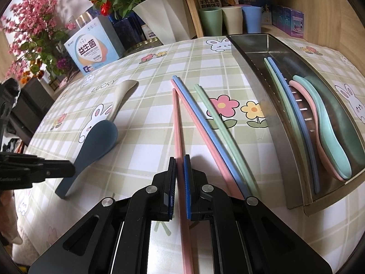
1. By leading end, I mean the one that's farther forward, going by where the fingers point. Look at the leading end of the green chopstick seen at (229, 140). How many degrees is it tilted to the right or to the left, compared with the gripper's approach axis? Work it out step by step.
Ends: upper (195, 84); lower (258, 198)
Axis, lower to upper (right, down, forward): (-0.26, -0.77, 0.59)
Fingers: (-0.02, -0.31, 0.95)
Result: 17° left
